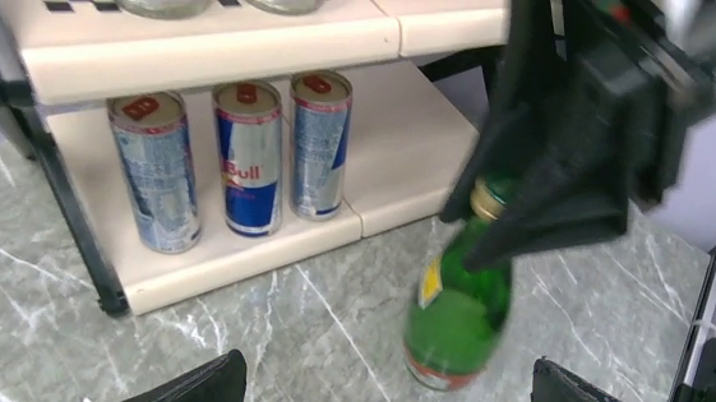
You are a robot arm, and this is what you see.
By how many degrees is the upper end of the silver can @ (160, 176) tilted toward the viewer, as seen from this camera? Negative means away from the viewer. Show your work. Ends: upper (145, 92); lower (173, 253)
Axis, lower to upper (right, down, forward): x=0.16, y=-0.76, z=-0.63
Result: 39
